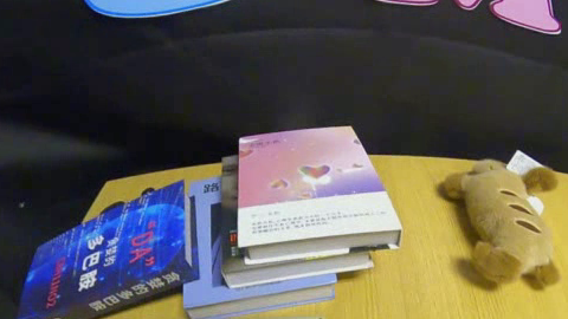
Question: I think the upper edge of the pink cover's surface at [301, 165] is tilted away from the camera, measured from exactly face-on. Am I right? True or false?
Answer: true

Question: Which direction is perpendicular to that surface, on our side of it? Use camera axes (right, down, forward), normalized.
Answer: (-0.10, -0.85, -0.51)

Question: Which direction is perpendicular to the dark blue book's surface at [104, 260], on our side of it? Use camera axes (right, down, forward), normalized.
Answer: (-0.25, -0.79, -0.56)

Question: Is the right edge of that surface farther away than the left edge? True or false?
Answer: false

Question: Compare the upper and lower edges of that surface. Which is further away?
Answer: the upper edge

